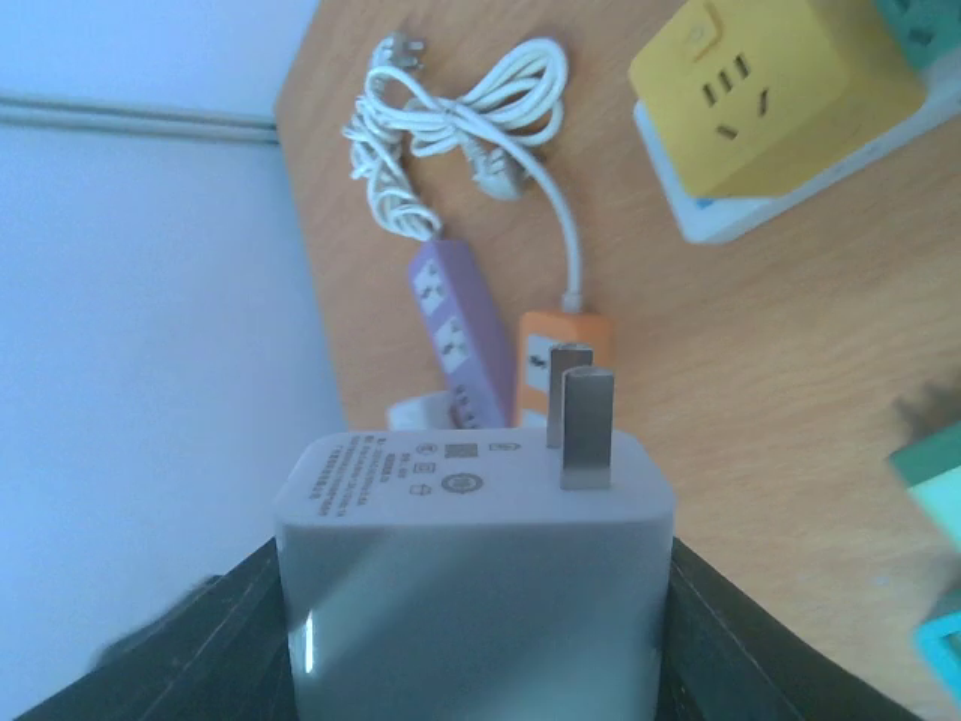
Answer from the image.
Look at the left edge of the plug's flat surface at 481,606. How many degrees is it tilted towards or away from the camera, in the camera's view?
1° towards the camera
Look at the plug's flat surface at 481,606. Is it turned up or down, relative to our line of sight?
Down
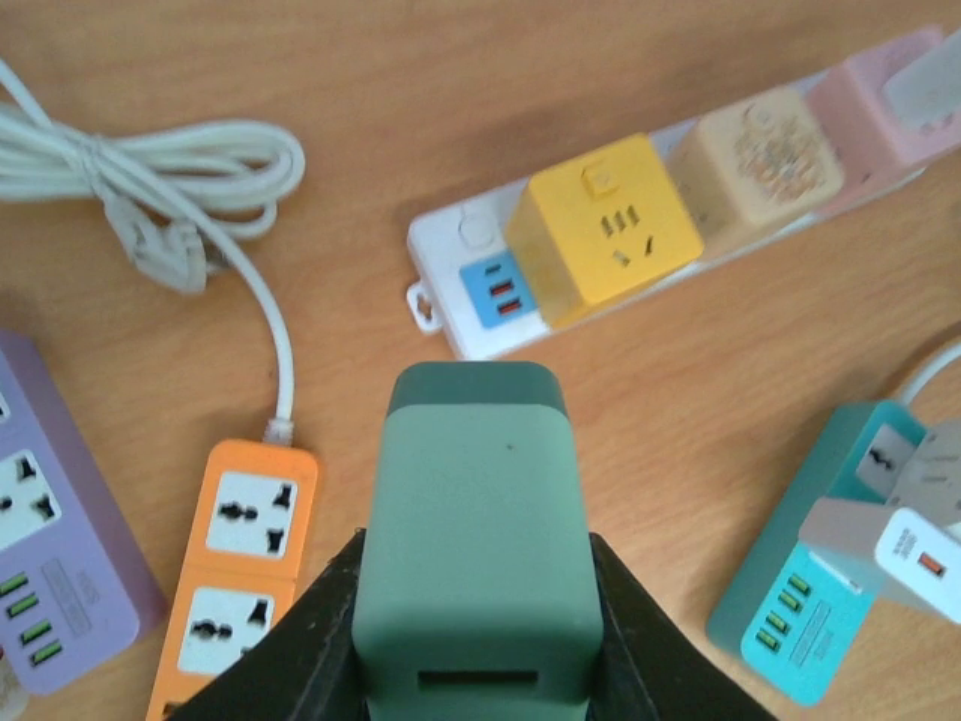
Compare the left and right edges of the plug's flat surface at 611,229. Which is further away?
The right edge
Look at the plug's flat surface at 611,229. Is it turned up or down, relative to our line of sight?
Up
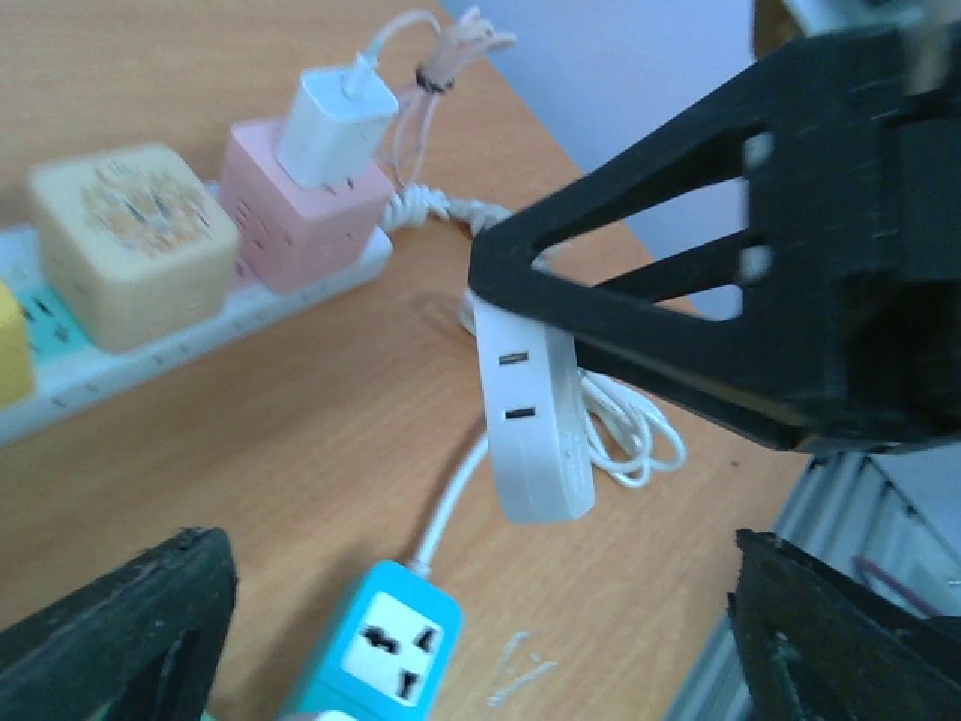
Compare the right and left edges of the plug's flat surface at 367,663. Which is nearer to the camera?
The left edge
